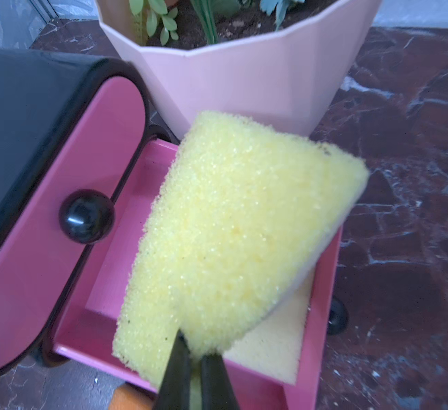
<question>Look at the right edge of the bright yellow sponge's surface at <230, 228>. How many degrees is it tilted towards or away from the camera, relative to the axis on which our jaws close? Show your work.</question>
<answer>Normal (right, down, forward): x=-0.37, y=-0.31, z=-0.88
Line between the fingertips: x=0.99, y=0.01, z=0.13
Result: 29 degrees towards the camera</answer>
